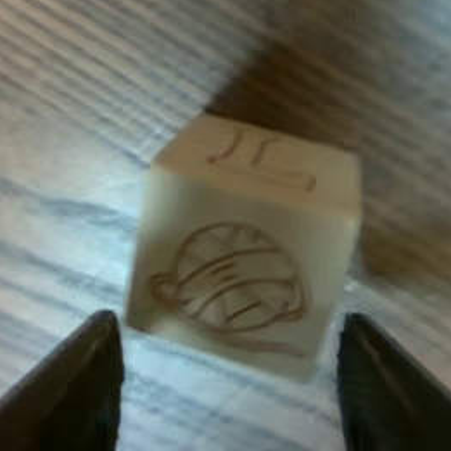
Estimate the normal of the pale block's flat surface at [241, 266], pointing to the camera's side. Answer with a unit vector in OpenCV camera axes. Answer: x=-0.17, y=0.34, z=-0.92
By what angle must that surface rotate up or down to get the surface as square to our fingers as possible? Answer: Turn it down by 13°
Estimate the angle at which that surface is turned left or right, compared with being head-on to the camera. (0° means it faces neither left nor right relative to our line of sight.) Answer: Left by 9°
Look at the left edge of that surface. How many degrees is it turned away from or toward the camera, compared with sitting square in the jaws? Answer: Away from the camera by 9°
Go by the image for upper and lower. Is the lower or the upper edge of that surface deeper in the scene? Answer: The lower edge
